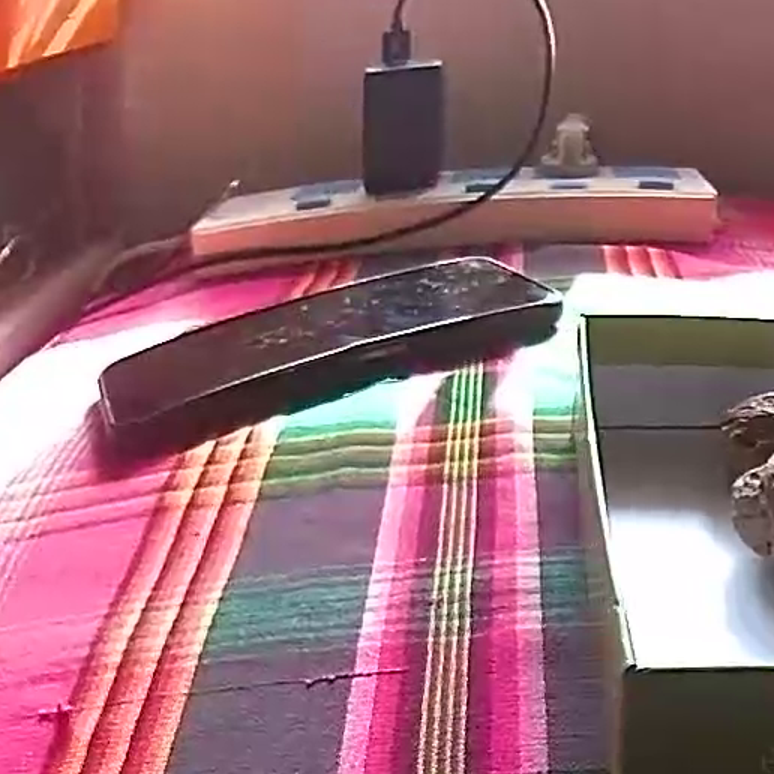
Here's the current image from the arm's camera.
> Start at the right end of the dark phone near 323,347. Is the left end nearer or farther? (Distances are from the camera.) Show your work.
Ends: left 93,427; right 561,293
Axis, right to left (right, down, forward): x=-0.93, y=0.22, z=-0.29
Result: nearer
